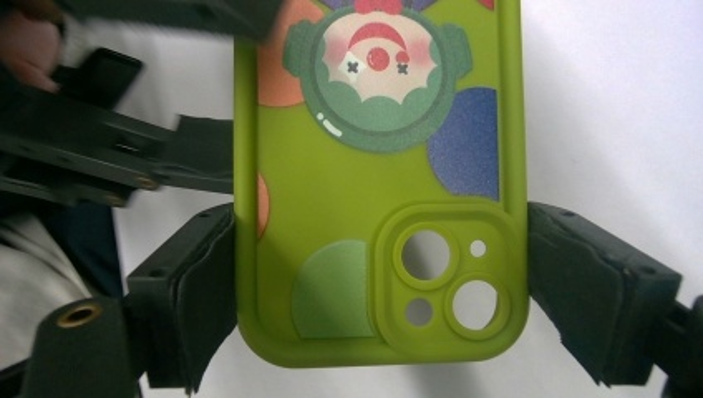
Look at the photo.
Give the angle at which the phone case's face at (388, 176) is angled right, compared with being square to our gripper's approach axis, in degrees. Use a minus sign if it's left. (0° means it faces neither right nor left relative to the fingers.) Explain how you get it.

Normal (right, down, forward): [0.02, 0.01, -1.00]
Fingers: [-0.01, -0.31, 0.95]
Result: 1

